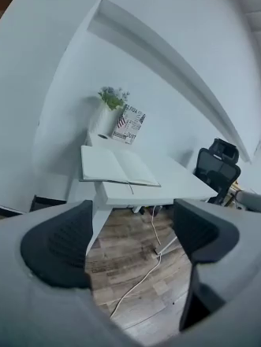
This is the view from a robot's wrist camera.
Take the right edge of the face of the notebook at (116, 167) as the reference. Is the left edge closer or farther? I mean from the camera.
Closer
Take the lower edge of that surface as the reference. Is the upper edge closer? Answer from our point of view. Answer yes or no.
No
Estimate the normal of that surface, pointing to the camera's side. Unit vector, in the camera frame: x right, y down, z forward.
x=0.39, y=-0.81, z=-0.44
